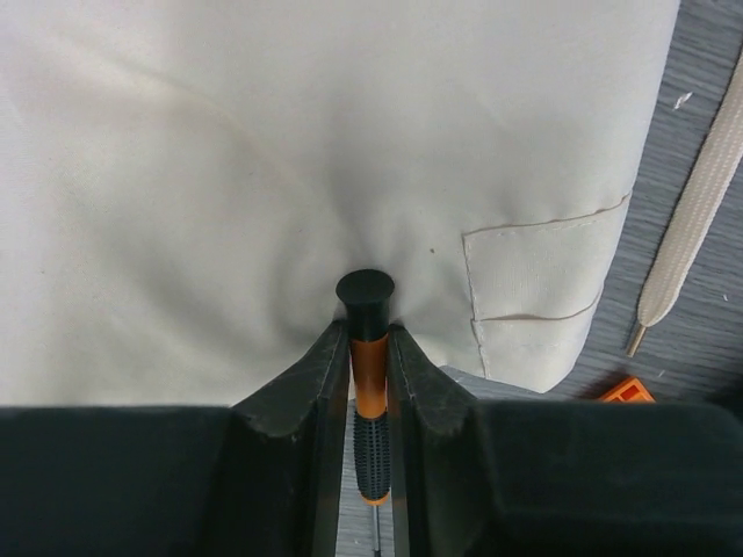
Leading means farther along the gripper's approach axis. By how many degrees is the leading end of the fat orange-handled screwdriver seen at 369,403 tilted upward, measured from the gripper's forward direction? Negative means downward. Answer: 71
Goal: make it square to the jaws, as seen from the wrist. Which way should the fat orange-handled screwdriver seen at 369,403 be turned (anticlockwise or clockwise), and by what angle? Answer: turn it 3° clockwise
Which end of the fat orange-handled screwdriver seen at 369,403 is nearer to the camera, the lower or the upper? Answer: upper
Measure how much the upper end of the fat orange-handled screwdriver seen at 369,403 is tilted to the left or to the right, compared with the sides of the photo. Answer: 3° left
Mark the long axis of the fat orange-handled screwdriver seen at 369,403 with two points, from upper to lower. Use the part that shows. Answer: 363,269 and 377,556
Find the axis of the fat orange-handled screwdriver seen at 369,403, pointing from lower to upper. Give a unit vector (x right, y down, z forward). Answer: x=-0.03, y=-0.86, z=-0.51
